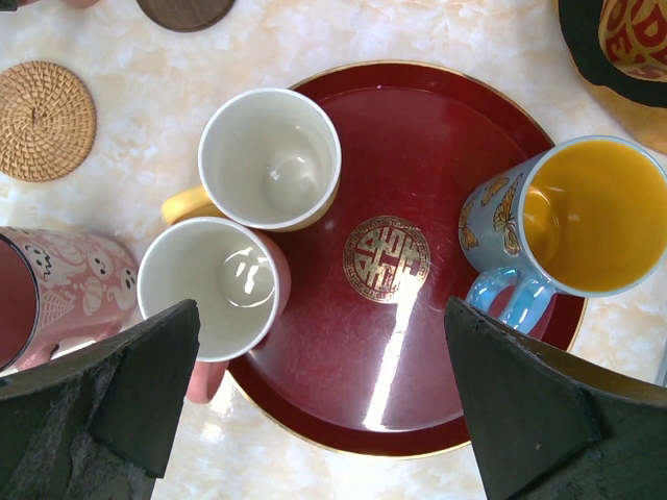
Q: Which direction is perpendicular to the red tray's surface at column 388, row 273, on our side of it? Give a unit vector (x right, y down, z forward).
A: x=-0.01, y=-0.01, z=-1.00
